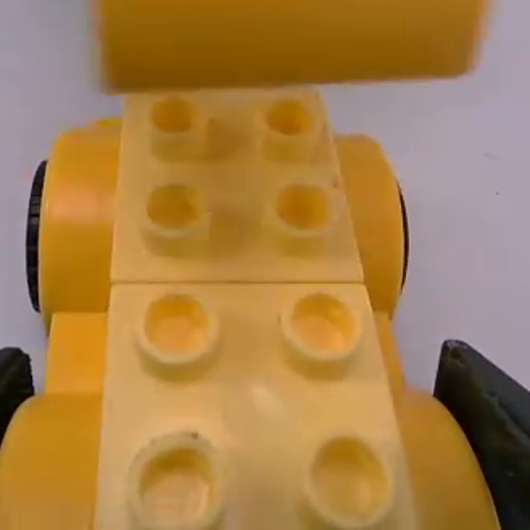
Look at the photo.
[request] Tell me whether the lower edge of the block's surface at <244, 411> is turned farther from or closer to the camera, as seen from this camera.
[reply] closer
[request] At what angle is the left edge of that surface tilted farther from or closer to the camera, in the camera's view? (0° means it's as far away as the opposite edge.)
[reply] closer by 3°
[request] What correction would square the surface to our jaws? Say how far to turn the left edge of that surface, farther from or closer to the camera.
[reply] turn it farther from the camera by 3°
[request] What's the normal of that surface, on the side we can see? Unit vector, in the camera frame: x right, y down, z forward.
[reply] [0.08, -0.47, -0.88]
